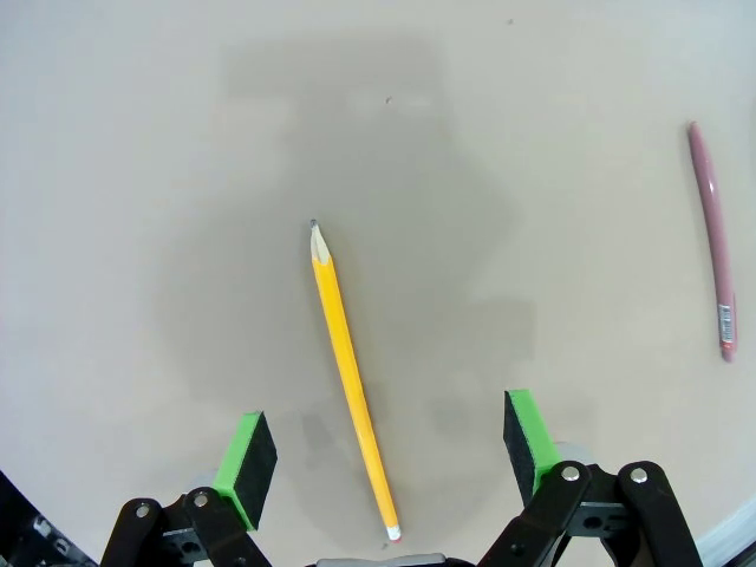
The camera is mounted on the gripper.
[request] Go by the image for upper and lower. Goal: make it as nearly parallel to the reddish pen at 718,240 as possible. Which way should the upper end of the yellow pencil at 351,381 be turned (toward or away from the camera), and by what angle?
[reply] turn it 6° away from the camera
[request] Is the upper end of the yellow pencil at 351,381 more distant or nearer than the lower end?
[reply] nearer
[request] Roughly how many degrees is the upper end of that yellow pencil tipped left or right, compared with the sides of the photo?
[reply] 14° left
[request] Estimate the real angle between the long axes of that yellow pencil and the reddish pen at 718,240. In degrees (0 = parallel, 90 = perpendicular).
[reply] 18°
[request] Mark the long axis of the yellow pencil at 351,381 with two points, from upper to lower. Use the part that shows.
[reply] 312,220 and 395,541
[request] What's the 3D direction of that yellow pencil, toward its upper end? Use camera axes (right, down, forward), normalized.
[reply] [-0.18, -0.92, -0.35]
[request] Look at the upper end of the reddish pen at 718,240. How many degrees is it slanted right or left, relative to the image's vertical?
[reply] 9° left
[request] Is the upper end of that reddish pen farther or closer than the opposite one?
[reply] closer
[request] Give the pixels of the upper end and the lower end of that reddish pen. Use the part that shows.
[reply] 691,122 and 729,361
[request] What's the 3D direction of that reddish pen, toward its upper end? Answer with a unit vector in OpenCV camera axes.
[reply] [-0.48, -0.83, -0.31]
